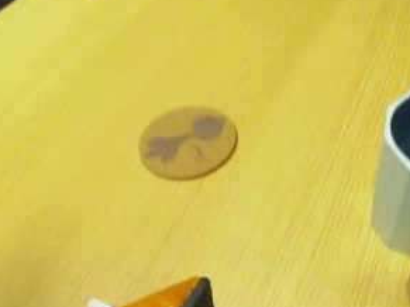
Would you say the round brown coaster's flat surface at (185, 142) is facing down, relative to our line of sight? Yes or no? no
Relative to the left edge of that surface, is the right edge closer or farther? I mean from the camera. closer
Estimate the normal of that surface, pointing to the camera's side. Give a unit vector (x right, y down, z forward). (-0.18, -0.64, -0.75)
